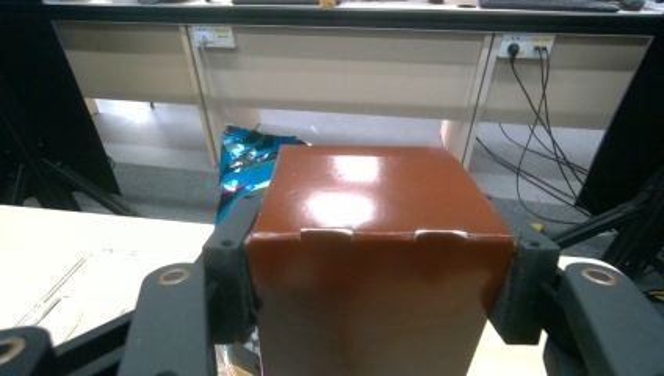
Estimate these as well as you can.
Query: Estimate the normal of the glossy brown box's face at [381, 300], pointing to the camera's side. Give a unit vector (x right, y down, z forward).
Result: (0.01, 0.46, -0.89)
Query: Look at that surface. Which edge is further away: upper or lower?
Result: Lower
